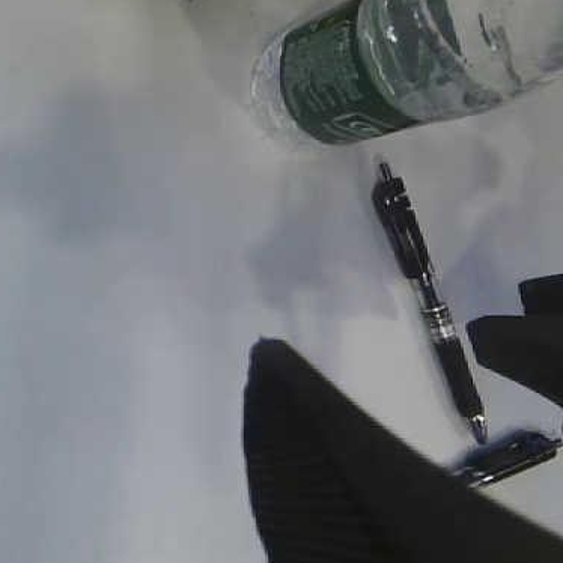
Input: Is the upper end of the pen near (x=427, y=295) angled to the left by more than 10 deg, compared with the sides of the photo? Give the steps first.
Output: Ends: upper (x=377, y=160); lower (x=482, y=443)
Result: Yes.
